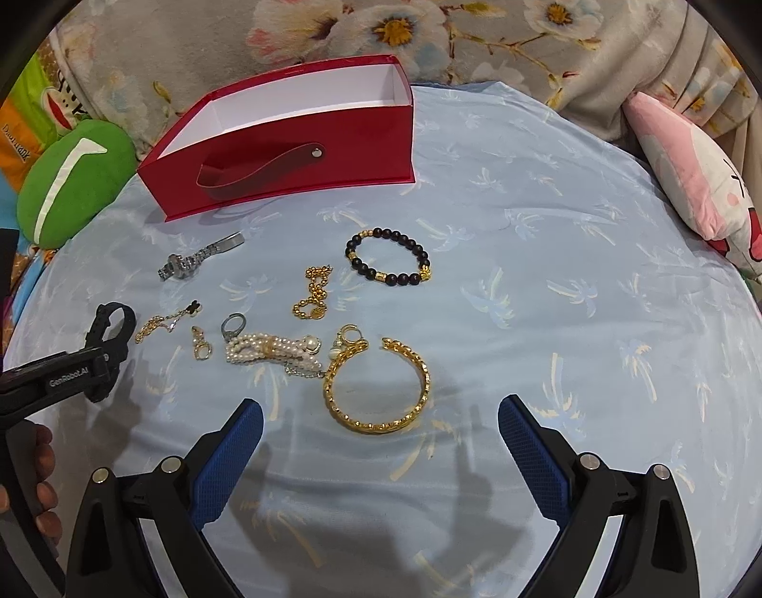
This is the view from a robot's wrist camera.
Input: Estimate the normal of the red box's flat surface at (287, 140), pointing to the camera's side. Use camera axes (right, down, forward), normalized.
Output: x=0.04, y=0.86, z=-0.51
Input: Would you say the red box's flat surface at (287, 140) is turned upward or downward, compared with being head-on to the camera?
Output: Down.
